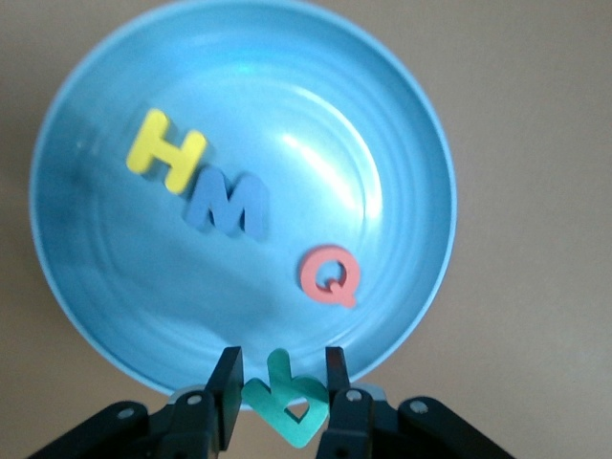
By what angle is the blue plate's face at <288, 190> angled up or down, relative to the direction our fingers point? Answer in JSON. {"direction": "down", "degrees": 6}
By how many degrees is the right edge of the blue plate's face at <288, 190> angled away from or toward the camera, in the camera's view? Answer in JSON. {"direction": "away", "degrees": 5}
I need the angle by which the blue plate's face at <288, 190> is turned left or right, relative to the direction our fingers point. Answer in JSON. {"direction": "right", "degrees": 7}
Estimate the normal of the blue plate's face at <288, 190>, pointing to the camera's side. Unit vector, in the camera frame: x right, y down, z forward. (0.13, 0.22, -0.97)
